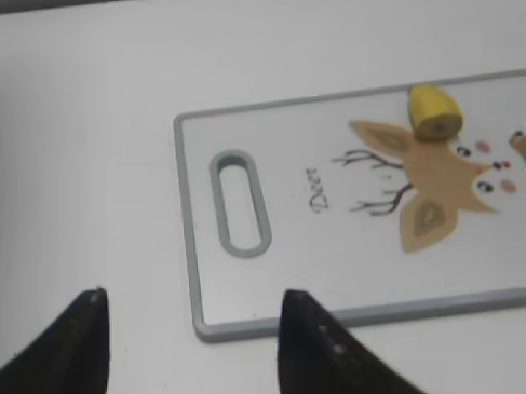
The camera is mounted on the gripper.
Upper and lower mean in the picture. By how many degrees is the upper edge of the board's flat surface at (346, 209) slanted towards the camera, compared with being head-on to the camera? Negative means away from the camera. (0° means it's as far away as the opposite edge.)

-39

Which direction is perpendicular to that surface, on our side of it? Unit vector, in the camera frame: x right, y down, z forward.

x=0.04, y=-0.64, z=-0.77

